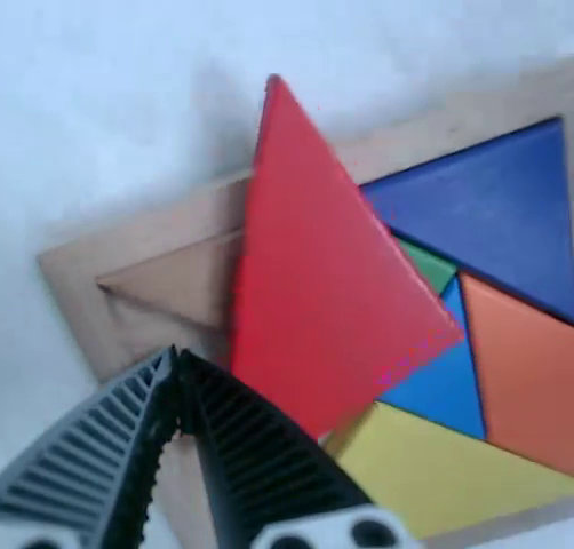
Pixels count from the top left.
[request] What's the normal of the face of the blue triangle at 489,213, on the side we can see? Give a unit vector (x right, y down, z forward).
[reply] [0.14, 0.35, -0.93]
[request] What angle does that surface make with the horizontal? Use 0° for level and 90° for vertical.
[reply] 1°
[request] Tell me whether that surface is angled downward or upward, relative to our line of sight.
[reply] downward
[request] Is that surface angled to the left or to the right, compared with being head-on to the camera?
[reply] to the right
